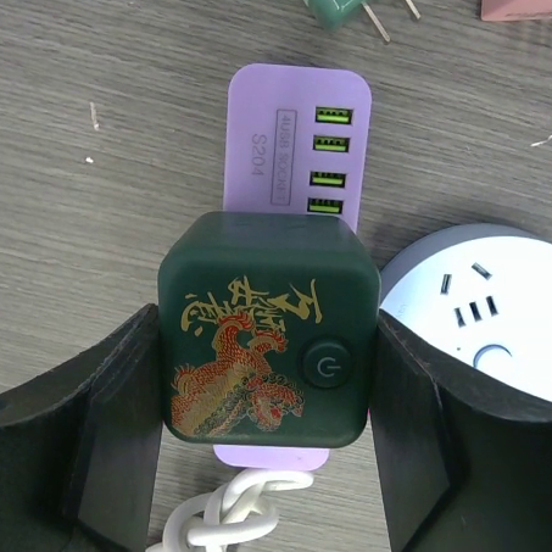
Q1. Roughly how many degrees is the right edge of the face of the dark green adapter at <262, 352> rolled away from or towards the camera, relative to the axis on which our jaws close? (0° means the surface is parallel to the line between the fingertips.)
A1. 0°.

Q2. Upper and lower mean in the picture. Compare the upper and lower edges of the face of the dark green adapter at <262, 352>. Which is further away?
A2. The lower edge.

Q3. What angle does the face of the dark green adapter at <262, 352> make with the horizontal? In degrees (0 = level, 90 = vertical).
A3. 2°.

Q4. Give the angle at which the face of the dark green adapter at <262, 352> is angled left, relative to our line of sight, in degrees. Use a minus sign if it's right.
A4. 1

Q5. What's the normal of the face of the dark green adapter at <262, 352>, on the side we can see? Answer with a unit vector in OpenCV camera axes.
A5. x=0.00, y=0.30, z=-0.95

